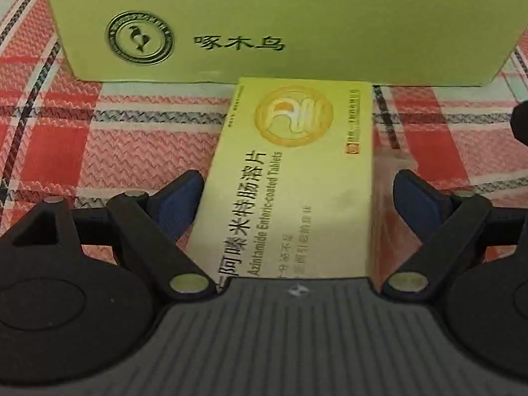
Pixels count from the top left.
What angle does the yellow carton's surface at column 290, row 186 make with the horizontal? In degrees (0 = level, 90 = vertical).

10°

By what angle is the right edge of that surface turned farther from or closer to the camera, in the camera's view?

closer by 1°

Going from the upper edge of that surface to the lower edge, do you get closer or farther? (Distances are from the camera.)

closer

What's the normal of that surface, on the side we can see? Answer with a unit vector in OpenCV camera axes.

[-0.07, -0.43, -0.90]

